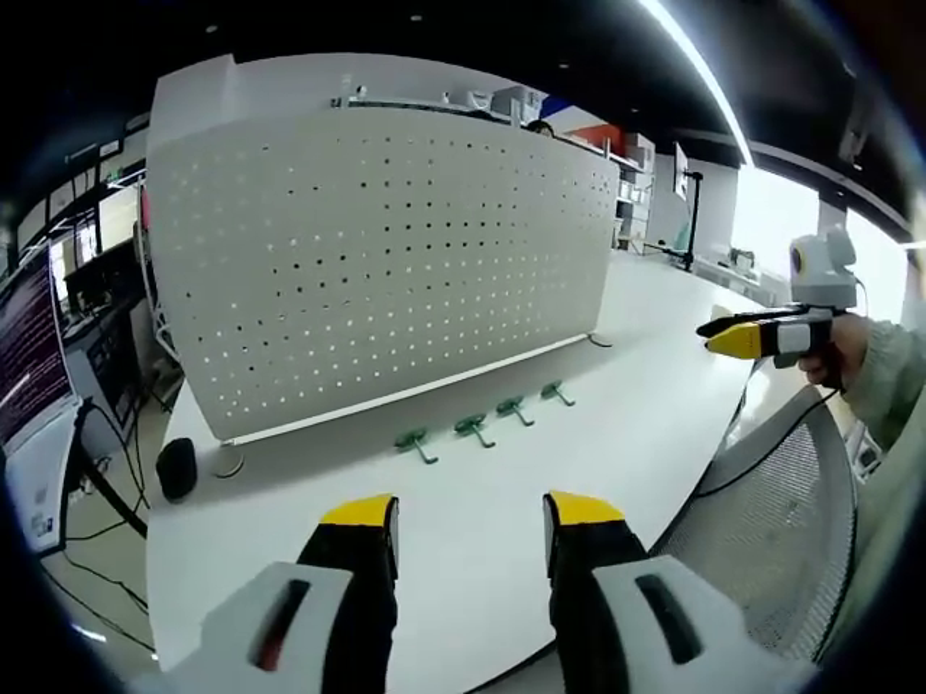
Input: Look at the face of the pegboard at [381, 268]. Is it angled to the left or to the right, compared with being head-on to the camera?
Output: right
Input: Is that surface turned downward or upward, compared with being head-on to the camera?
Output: down
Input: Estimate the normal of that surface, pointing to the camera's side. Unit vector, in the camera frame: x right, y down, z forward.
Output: (0.52, 0.42, -0.74)
